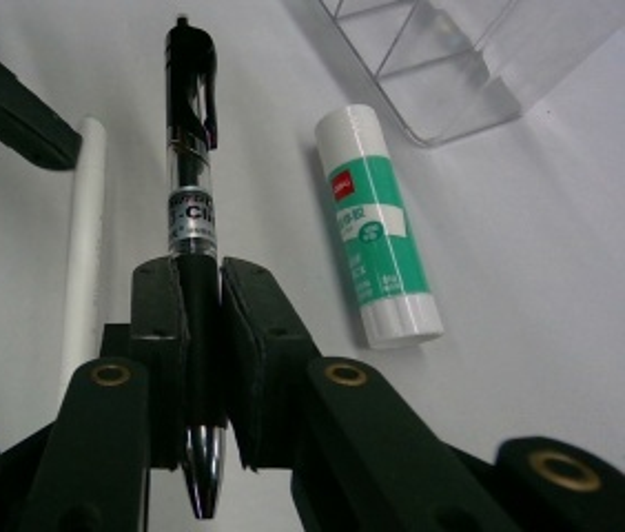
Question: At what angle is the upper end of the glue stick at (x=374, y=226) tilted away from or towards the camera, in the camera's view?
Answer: 22 degrees away from the camera

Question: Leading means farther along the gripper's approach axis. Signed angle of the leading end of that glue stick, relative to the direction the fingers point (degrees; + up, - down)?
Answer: 51

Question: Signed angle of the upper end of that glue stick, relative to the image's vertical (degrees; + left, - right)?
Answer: 15

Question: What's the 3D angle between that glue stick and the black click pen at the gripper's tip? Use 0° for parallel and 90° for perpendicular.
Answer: 6 degrees

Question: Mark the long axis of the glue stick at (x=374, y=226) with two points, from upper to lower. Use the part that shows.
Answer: (x=342, y=109) and (x=406, y=346)

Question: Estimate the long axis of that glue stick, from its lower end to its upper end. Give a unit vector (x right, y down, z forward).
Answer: (-0.19, -0.93, 0.31)

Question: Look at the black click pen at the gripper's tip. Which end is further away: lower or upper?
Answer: the upper end

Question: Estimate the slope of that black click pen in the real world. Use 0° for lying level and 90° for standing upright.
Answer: 3 degrees

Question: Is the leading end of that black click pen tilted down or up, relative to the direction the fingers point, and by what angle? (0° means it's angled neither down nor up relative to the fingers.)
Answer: 47 degrees up

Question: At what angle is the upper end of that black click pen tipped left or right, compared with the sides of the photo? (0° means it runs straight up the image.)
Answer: 3 degrees left

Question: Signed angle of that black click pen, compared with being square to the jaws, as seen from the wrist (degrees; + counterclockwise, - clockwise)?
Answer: 1

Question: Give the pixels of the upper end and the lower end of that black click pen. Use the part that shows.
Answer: (x=183, y=16) and (x=209, y=517)

